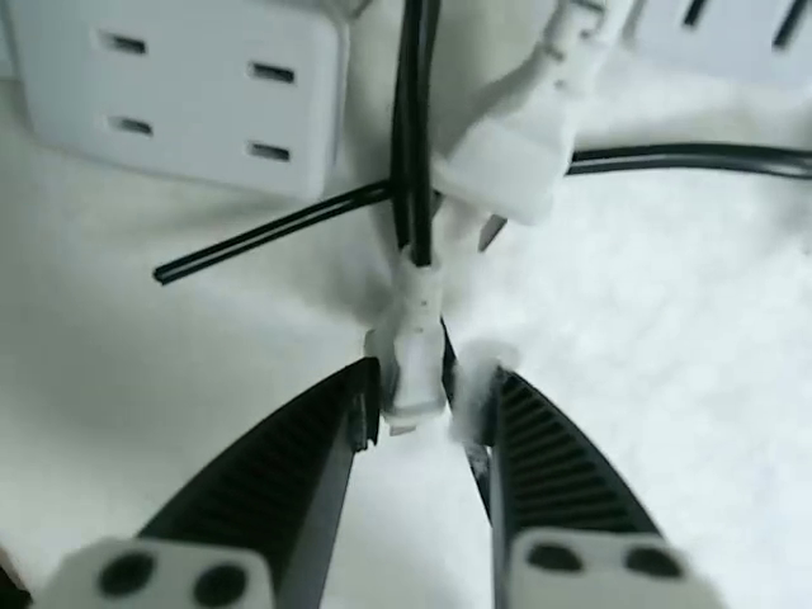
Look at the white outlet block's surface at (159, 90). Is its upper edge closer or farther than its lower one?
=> Closer.
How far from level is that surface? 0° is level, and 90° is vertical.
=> 3 degrees.
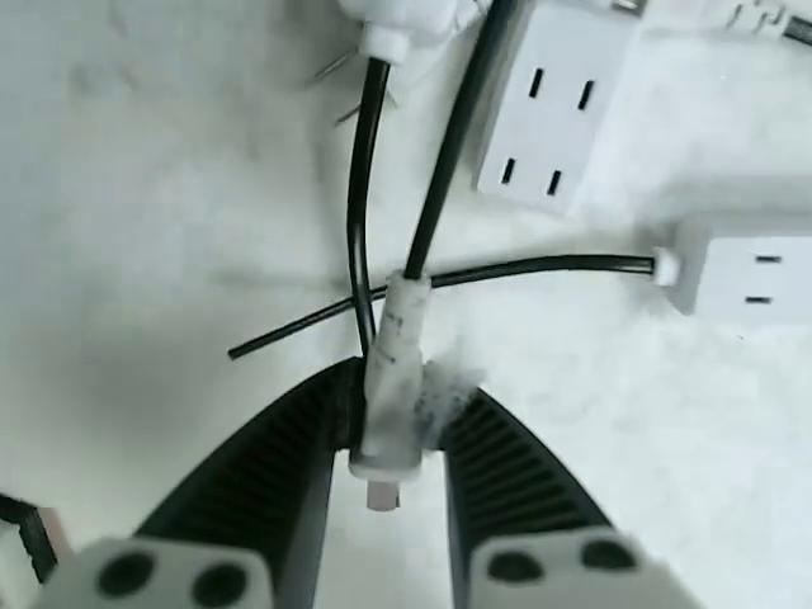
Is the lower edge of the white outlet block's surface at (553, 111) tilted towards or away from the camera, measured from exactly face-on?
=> Away.
